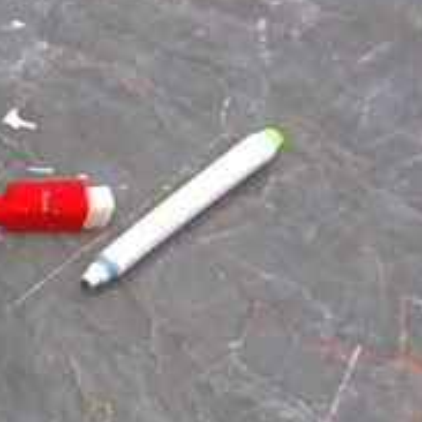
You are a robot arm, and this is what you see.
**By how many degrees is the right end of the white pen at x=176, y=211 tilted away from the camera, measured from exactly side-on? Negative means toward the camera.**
38

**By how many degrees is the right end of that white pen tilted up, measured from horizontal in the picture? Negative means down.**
38

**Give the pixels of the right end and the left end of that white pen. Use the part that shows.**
x=279, y=132 and x=83, y=284

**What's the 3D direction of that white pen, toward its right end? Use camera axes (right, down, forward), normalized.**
[0.58, -0.53, 0.62]

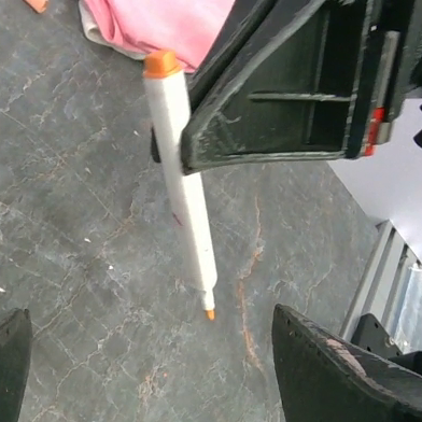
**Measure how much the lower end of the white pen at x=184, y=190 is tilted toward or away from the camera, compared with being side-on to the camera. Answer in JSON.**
{"direction": "away", "degrees": 26}

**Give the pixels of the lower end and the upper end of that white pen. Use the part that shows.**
x=212, y=319 and x=153, y=52

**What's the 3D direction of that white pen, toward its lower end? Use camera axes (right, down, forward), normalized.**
[0.17, 0.87, 0.45]

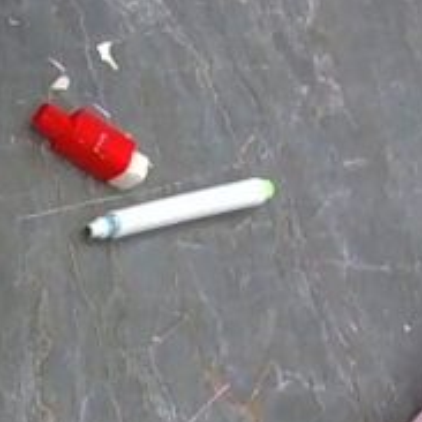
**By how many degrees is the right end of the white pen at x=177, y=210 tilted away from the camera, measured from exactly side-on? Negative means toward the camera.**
46

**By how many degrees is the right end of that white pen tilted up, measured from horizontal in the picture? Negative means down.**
13

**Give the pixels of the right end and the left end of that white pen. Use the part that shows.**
x=275, y=187 and x=86, y=232

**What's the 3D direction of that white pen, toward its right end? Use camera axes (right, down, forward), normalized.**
[0.67, -0.16, 0.73]

